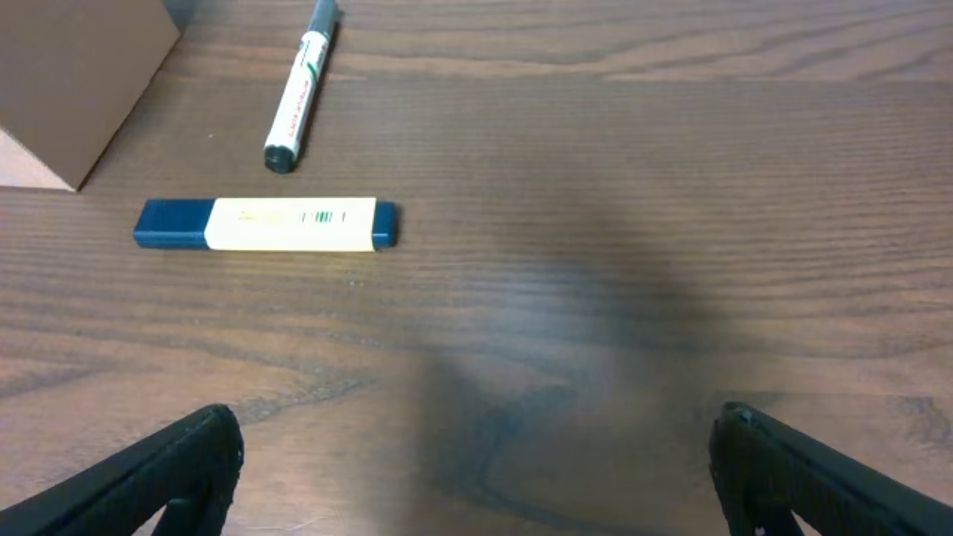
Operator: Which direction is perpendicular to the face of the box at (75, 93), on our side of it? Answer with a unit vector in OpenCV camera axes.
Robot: [0.99, 0.08, -0.06]
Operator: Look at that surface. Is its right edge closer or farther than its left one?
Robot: farther
